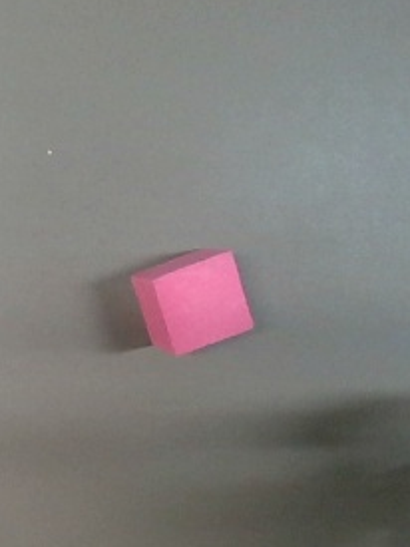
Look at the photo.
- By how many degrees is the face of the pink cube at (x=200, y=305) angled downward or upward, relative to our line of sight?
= down by 5°
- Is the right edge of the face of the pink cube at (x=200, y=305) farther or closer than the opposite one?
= farther
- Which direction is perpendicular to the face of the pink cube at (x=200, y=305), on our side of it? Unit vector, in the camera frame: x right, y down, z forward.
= x=0.32, y=0.05, z=-0.95
